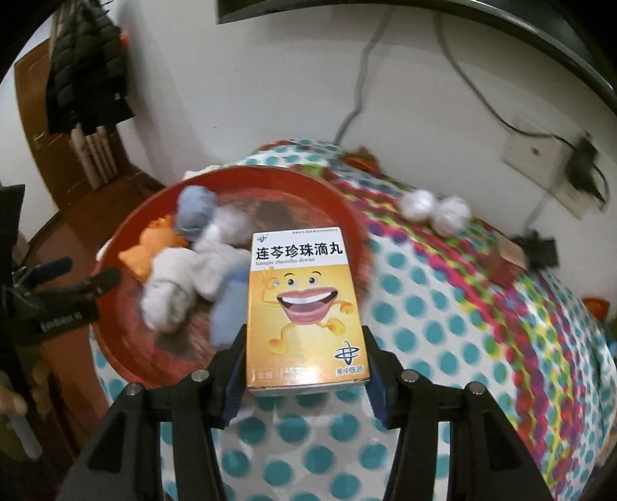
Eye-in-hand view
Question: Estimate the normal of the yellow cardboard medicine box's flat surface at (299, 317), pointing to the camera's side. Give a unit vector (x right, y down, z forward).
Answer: (0.00, -0.66, -0.75)

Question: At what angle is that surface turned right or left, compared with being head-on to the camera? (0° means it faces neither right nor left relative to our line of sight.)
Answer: 2° left

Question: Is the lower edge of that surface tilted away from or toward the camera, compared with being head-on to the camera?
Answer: toward the camera

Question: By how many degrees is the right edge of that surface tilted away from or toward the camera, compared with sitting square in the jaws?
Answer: 0°

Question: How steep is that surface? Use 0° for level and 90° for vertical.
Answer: 1°

